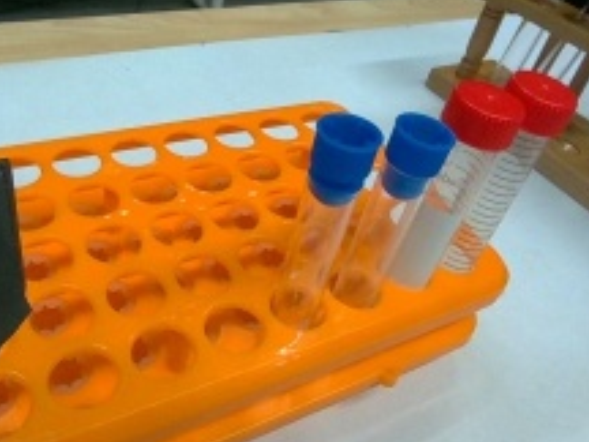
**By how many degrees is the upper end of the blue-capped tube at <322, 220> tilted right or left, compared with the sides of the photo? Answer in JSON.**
{"direction": "right", "degrees": 18}

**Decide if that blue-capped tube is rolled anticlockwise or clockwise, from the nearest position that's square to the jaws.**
Clockwise

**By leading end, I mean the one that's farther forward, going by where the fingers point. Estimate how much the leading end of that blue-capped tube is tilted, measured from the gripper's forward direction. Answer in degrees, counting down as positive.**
67

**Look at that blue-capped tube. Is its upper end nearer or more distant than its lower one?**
Nearer

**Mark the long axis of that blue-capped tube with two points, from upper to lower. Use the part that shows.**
<355, 116> and <289, 325>

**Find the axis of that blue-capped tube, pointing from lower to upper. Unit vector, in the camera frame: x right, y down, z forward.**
(0.19, -0.69, -0.70)

